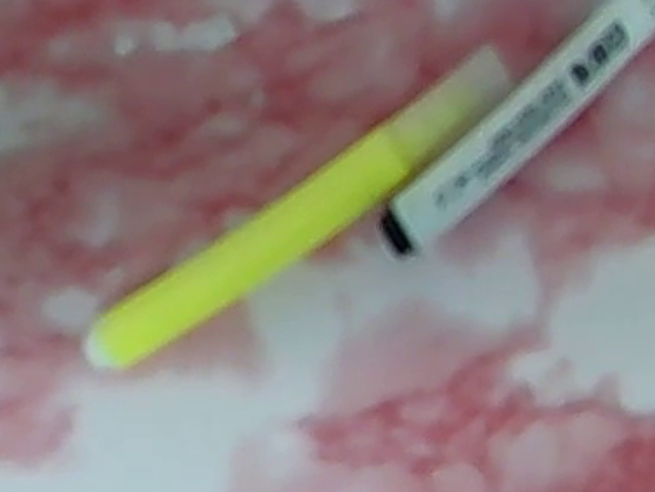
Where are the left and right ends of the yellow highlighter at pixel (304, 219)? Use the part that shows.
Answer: (86, 356) and (504, 67)
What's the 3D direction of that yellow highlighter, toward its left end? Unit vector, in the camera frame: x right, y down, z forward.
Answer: x=-0.85, y=0.51, z=0.13
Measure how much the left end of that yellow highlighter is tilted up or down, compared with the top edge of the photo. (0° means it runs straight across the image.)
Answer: down by 35°
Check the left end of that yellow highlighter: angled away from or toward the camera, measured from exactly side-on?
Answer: away
